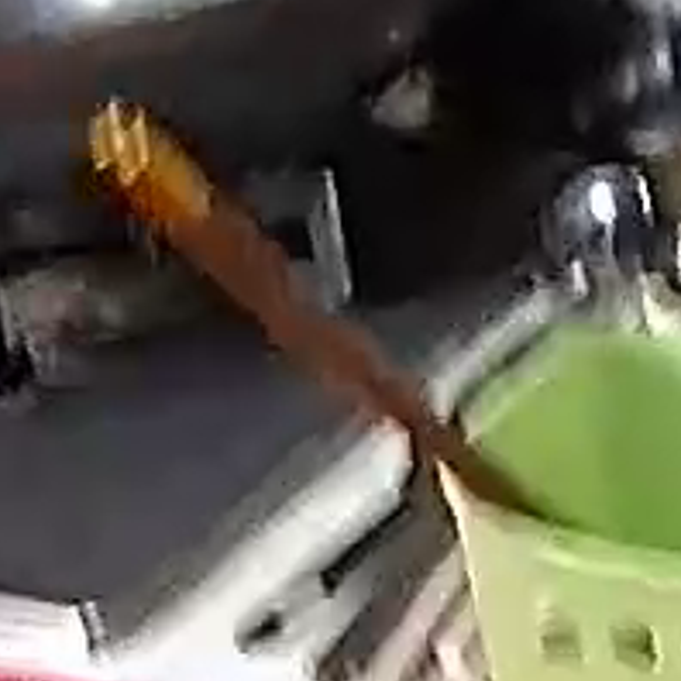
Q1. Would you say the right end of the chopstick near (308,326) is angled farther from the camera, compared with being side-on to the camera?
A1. yes

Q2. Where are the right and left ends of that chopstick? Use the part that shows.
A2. (535,524) and (88,121)

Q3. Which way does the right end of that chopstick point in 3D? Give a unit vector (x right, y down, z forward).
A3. (0.62, 0.54, 0.57)

